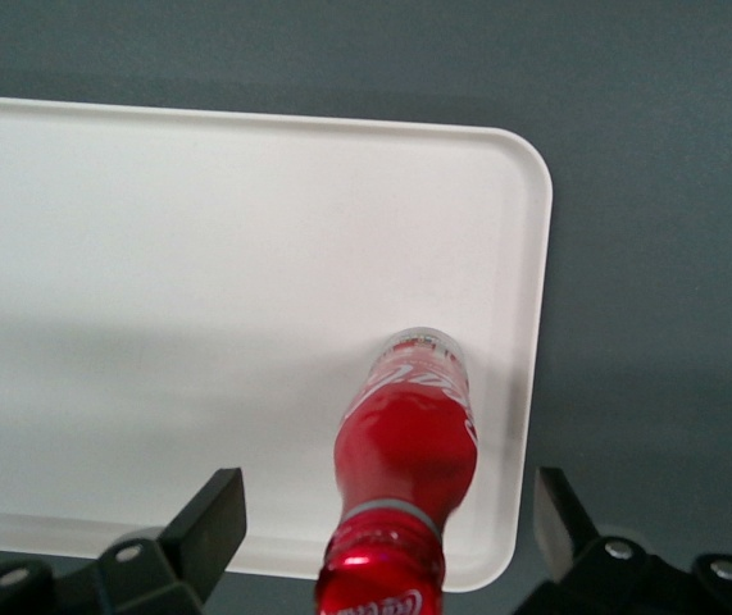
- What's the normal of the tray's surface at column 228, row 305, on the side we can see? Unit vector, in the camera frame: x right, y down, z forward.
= [-0.13, 0.15, -0.98]
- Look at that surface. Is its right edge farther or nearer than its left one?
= Nearer
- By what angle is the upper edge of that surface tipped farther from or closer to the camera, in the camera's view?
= Closer by 9°
